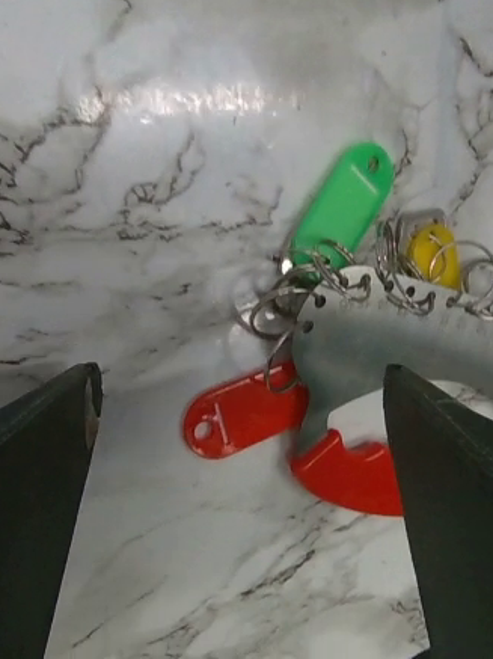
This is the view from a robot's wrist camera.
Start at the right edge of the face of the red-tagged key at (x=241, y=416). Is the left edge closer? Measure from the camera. yes
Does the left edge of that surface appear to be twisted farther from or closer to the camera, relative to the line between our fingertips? closer
